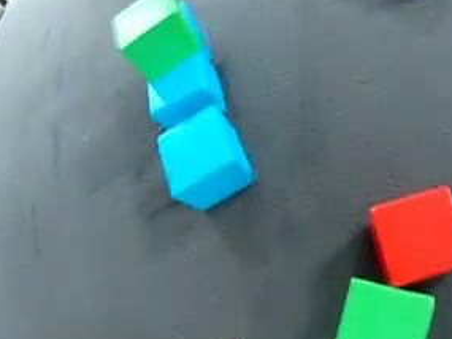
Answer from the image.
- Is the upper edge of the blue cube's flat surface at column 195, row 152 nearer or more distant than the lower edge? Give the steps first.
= Normal (right, down, forward): x=-0.37, y=-0.34, z=-0.87
Result: more distant
